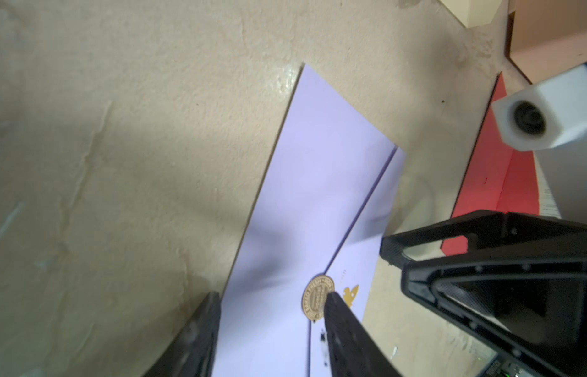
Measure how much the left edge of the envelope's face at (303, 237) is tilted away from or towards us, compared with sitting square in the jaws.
30° towards us

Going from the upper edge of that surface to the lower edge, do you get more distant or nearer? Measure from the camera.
more distant

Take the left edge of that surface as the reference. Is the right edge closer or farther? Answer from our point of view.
farther

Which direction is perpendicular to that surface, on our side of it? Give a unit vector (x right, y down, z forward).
[0.57, 0.10, -0.81]

